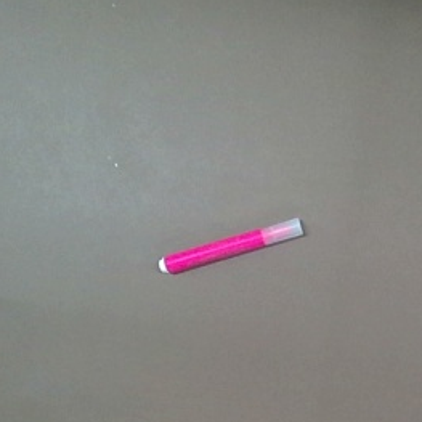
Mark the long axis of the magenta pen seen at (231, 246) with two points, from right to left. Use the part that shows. (301, 225) and (159, 268)
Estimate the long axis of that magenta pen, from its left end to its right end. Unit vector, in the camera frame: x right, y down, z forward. (0.94, -0.30, -0.16)
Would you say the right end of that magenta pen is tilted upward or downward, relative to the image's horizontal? up
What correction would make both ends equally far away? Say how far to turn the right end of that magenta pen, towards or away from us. turn it away from us by 8°
